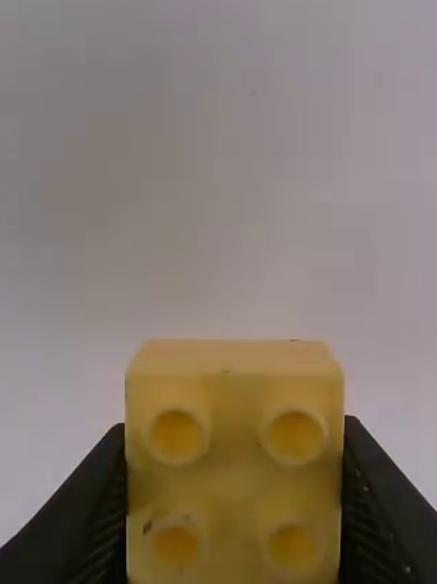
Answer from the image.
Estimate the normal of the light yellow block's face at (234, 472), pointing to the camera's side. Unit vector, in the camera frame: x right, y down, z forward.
(0.01, 0.04, -1.00)
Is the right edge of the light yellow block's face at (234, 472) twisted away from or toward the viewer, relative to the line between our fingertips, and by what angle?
Away by 2 deg
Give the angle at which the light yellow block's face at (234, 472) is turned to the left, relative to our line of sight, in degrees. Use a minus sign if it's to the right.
-3
